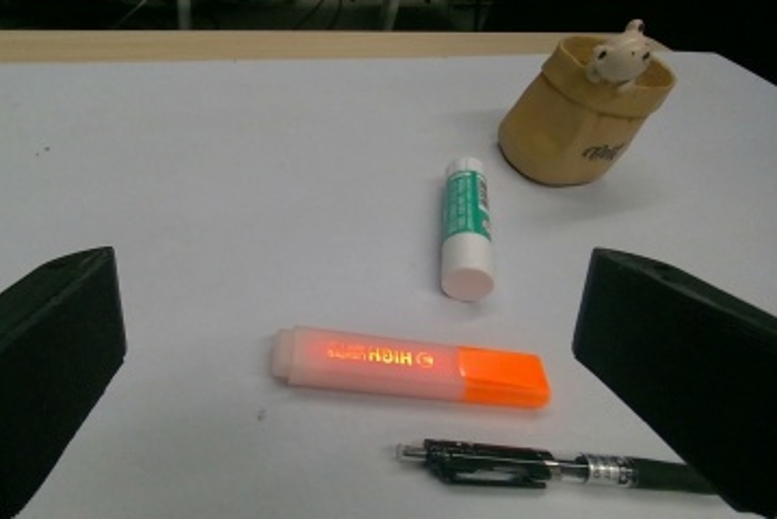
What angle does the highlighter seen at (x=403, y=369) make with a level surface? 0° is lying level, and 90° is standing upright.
0°
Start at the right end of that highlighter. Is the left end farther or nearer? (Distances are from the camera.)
nearer
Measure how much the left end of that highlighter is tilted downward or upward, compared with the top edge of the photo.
6° up
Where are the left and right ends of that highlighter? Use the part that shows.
(x=272, y=355) and (x=548, y=384)
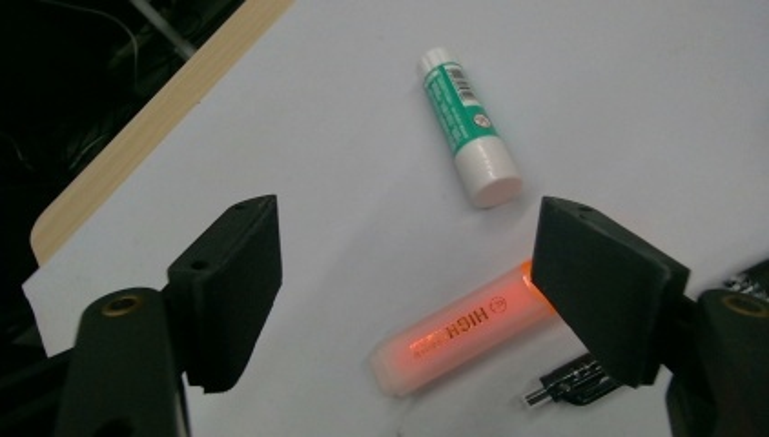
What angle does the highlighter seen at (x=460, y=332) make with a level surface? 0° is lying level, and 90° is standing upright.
1°
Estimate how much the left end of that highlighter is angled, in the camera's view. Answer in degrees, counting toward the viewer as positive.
-3
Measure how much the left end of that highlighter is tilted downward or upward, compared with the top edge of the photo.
29° down
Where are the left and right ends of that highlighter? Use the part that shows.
(x=376, y=378) and (x=544, y=285)
